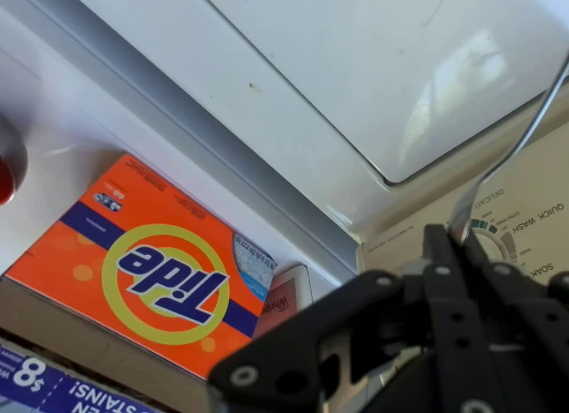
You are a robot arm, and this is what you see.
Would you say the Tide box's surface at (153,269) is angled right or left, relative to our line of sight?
right
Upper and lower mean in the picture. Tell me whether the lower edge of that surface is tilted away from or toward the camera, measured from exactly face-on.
toward the camera
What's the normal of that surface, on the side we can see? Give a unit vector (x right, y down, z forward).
[0.65, -0.46, -0.60]
